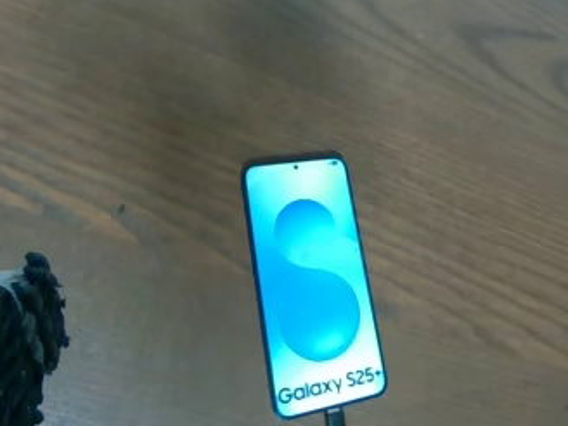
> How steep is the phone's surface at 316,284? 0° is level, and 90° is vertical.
2°
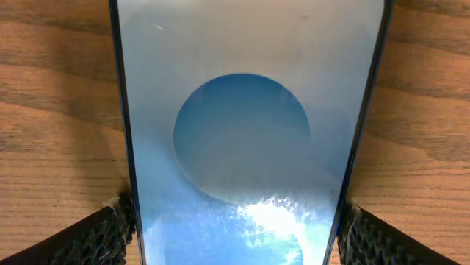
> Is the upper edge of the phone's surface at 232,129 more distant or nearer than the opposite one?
Nearer
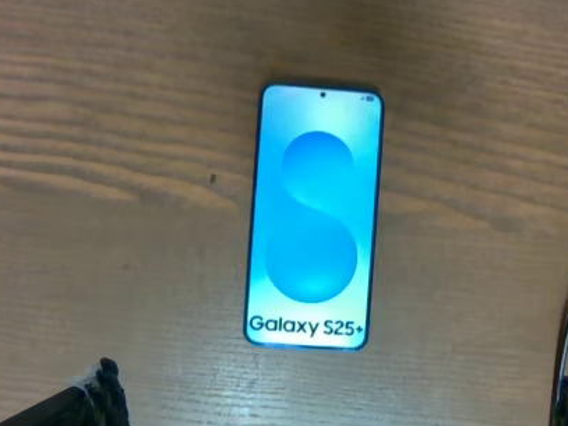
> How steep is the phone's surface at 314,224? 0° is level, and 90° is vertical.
1°
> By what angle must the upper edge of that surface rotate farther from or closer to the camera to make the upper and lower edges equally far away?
Turn it closer to the camera by 2°
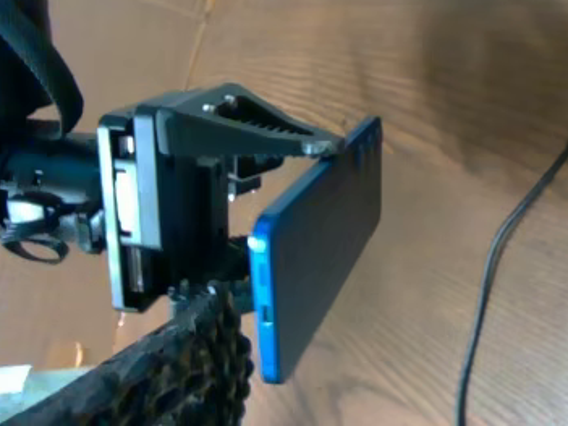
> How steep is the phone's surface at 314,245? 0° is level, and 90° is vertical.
53°
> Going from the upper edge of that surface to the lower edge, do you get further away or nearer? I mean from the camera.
Further away
